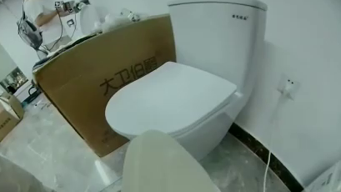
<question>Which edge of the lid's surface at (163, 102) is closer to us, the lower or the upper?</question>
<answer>the lower edge</answer>
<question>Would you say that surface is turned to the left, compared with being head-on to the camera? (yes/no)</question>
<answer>yes</answer>
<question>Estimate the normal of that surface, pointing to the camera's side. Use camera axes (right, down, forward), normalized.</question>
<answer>[-0.08, -0.82, -0.57]</answer>
